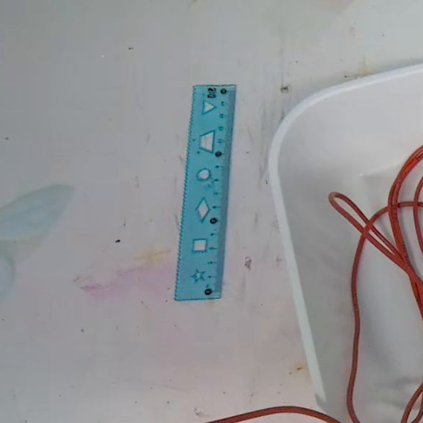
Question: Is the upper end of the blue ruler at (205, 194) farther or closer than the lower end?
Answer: farther

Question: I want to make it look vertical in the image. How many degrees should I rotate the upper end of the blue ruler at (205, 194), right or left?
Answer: turn it 3° left

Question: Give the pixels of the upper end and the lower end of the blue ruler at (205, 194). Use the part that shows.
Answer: (212, 77) and (198, 303)

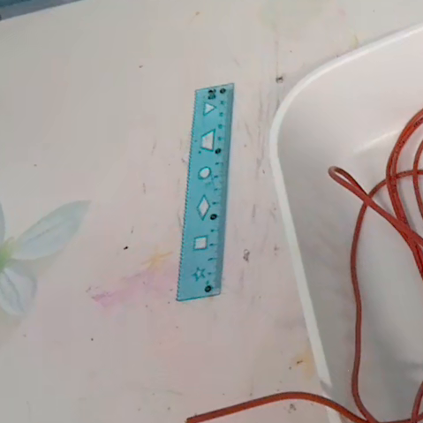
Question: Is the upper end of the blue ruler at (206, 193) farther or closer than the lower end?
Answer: farther

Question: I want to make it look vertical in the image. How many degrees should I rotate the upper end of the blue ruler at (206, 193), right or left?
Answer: turn it 5° left

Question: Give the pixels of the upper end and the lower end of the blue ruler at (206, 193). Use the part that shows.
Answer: (215, 81) and (197, 302)

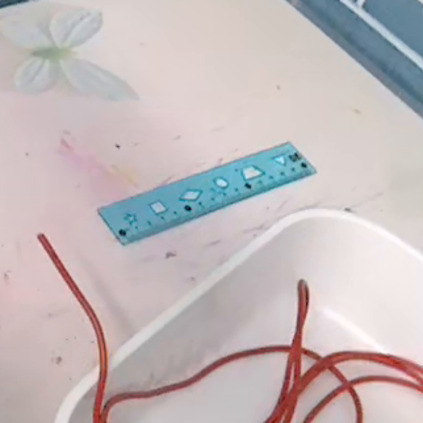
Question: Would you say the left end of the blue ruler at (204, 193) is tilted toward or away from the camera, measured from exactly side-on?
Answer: toward the camera

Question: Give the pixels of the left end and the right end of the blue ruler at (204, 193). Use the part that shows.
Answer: (104, 230) and (309, 155)

